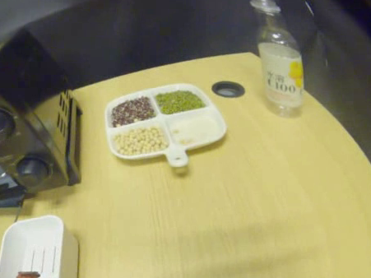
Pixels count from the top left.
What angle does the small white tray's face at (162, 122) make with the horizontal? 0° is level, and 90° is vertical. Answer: 0 degrees
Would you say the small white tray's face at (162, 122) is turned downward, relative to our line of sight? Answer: No
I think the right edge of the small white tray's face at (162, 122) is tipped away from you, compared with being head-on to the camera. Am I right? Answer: No
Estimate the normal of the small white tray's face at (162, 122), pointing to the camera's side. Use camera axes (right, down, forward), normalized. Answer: (-0.09, -0.74, -0.66)
